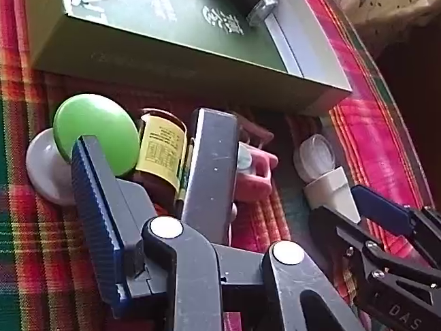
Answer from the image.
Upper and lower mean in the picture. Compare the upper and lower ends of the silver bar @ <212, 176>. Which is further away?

upper

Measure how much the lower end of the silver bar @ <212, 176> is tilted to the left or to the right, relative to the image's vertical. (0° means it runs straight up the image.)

left by 4 degrees

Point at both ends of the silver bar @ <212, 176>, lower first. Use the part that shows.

<205, 245> and <215, 108>

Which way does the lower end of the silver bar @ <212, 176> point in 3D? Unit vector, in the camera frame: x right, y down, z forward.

x=-0.02, y=0.86, z=-0.50

